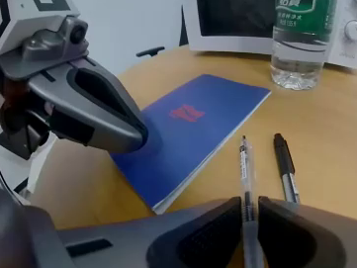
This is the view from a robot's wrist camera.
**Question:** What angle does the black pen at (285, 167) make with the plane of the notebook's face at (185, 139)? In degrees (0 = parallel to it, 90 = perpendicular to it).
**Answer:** 3 degrees

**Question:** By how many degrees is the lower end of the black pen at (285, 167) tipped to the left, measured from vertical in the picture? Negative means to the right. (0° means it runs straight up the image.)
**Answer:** -13

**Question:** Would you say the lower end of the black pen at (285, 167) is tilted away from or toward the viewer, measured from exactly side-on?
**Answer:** toward

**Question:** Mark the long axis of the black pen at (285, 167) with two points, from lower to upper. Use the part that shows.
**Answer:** (293, 204) and (277, 133)

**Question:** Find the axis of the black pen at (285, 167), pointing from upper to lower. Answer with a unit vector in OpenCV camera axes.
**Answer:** [-0.26, 0.75, -0.61]

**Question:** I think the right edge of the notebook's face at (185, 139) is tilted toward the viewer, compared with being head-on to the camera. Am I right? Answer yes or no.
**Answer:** yes

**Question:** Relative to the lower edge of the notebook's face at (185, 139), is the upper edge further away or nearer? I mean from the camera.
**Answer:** further away

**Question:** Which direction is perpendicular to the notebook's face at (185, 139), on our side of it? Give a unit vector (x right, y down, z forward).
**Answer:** [-0.33, -0.69, -0.64]

